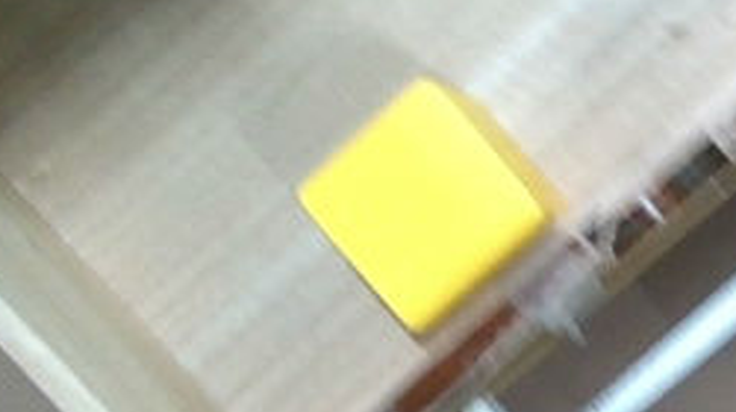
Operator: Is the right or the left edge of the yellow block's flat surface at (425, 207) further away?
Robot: left
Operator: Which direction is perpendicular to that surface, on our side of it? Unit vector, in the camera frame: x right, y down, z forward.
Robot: (-0.36, -0.07, -0.93)
